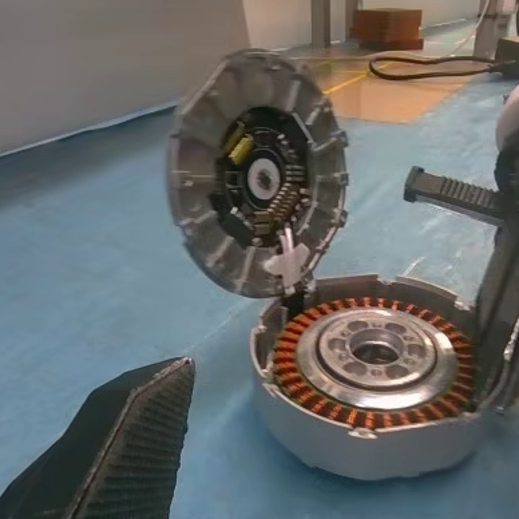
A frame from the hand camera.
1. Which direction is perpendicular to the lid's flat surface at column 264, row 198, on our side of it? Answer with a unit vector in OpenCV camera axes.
[0.45, 0.12, -0.88]
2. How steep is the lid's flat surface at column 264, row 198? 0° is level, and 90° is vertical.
75 degrees.
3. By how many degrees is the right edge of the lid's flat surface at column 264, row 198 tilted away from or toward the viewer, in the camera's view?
Away from the viewer by 27 degrees.
